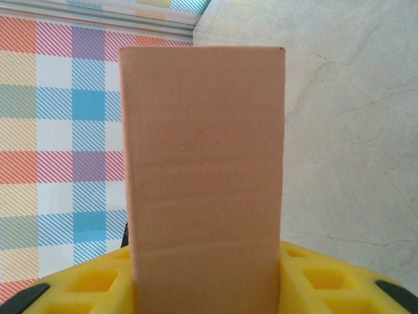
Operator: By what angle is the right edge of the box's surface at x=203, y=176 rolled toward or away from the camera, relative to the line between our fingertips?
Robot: Away from the camera by 8 deg
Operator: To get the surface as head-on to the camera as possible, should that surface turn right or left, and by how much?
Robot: Turn it left by 7 deg
